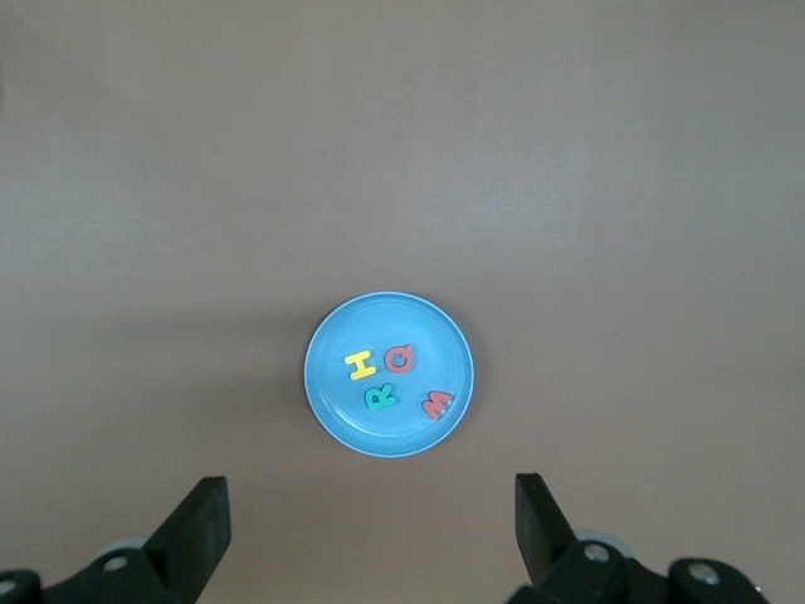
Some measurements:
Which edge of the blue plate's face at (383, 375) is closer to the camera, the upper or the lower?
upper
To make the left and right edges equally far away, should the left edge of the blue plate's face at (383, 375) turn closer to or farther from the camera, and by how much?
turn it closer to the camera by 3 deg
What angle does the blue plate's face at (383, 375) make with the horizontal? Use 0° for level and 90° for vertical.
1 deg
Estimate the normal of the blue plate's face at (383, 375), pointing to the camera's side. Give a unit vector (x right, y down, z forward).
[-0.02, 0.10, -0.99]
